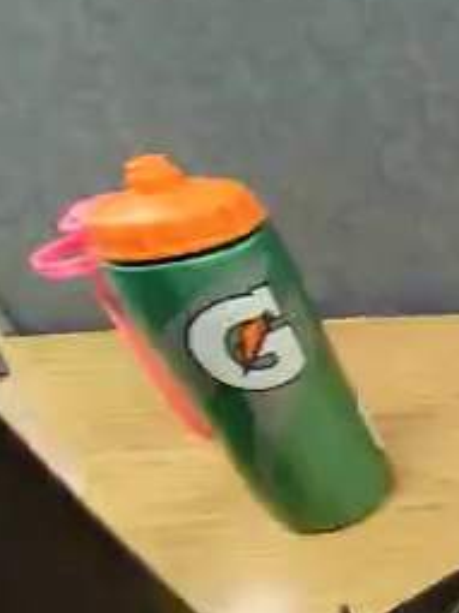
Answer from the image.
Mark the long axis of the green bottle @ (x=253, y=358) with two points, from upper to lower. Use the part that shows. (x=149, y=154) and (x=343, y=525)
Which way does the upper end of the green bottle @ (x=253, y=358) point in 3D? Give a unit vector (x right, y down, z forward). [-0.32, -0.88, -0.35]
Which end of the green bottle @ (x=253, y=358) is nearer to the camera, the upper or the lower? The upper end
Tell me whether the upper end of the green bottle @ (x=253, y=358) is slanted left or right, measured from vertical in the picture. Left
